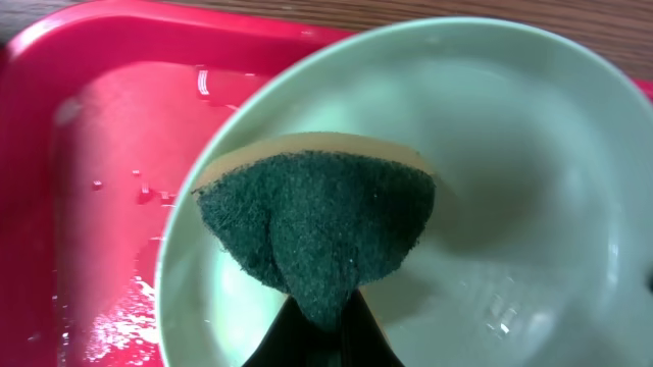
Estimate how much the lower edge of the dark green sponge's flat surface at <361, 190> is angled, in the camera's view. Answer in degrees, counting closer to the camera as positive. -4
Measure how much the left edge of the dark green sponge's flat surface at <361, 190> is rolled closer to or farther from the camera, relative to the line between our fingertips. closer by 5 deg
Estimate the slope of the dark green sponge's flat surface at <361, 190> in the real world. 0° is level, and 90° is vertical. 9 deg
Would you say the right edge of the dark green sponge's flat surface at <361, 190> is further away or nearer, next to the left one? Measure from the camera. further away
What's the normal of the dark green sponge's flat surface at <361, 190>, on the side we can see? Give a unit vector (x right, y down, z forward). x=0.08, y=0.05, z=-1.00
